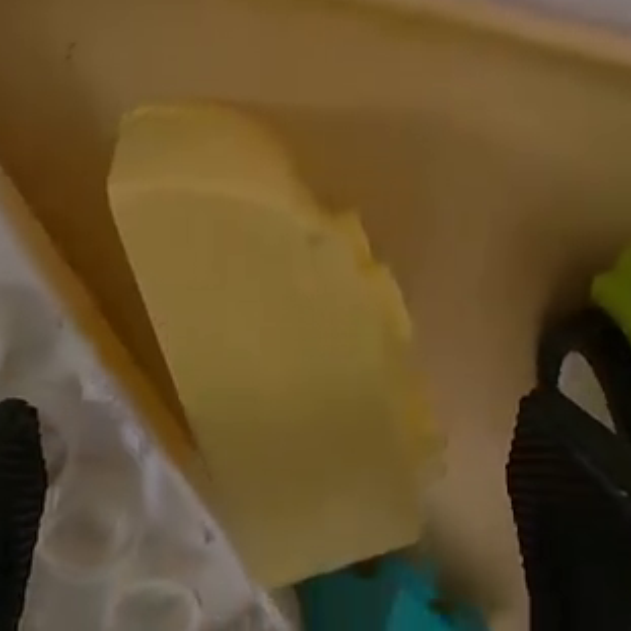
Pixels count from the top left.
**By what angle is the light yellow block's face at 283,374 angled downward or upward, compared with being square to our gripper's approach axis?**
upward by 9°

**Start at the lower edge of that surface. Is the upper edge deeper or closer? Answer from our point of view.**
closer

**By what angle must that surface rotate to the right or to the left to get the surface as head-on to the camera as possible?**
turn it to the left by 7°

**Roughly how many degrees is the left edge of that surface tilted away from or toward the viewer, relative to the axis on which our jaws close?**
toward the viewer by 5°

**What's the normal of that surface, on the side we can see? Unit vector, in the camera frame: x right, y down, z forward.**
[0.13, 0.48, -0.87]

